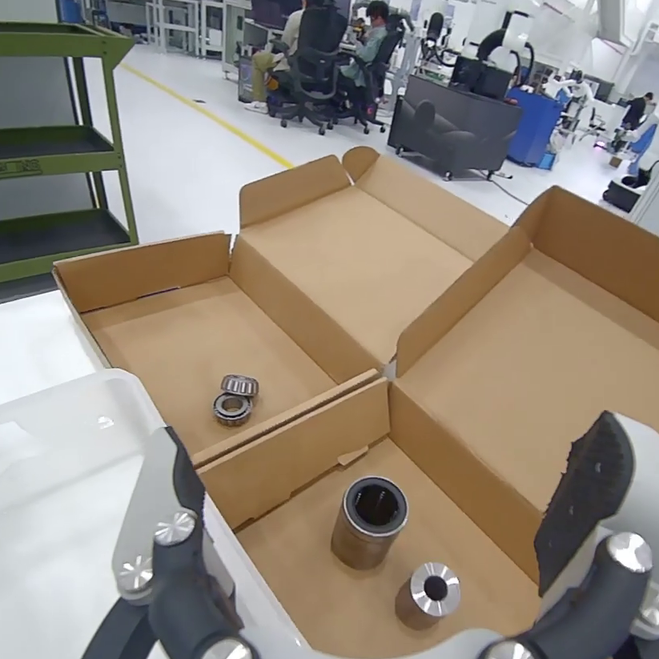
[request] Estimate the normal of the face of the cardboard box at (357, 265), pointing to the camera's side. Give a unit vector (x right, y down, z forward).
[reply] [-0.08, -0.68, -0.73]
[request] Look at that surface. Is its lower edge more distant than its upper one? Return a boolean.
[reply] False
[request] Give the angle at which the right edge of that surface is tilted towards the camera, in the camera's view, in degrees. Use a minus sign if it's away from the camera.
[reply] 2
